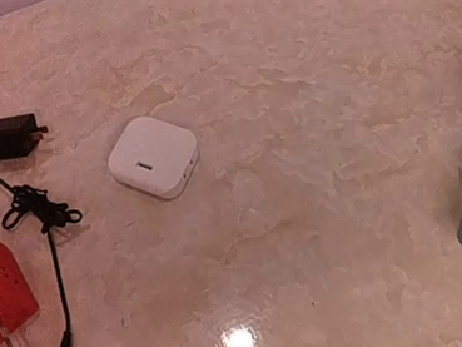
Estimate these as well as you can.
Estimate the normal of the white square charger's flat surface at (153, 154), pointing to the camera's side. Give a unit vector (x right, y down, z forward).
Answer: x=-0.07, y=-0.45, z=-0.89
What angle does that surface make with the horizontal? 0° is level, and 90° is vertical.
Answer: 2°
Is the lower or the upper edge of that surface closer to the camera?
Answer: The lower edge
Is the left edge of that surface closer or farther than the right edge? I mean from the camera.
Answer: Farther
